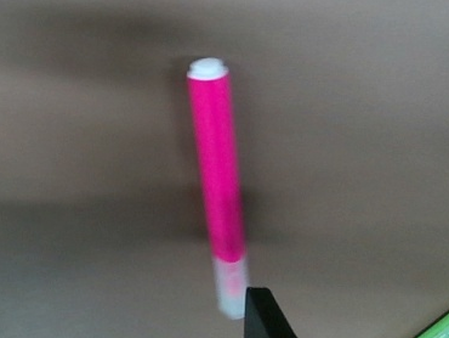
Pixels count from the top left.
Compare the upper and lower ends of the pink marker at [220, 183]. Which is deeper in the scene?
lower
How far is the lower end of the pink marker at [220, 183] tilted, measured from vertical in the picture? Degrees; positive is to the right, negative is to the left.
6
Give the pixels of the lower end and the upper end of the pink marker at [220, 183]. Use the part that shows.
[234, 318] and [207, 57]
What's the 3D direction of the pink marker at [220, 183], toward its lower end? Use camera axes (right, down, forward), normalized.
[0.08, 0.86, 0.50]
